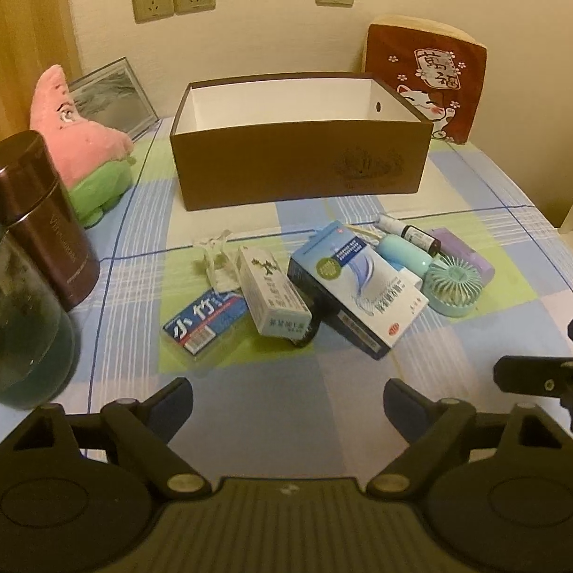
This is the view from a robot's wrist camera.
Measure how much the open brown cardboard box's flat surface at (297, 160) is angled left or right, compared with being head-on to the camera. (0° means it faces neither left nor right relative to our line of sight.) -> right by 11 degrees
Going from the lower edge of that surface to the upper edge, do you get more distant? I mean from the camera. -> nope
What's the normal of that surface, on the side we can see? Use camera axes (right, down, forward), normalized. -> x=0.14, y=0.77, z=-0.62
